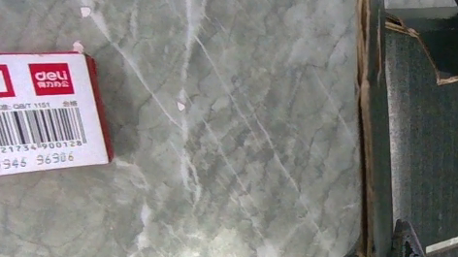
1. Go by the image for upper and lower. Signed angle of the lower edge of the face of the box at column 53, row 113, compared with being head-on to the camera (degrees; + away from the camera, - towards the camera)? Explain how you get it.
Normal (right, down, forward): (0.09, 0.09, -0.99)
Result: 4
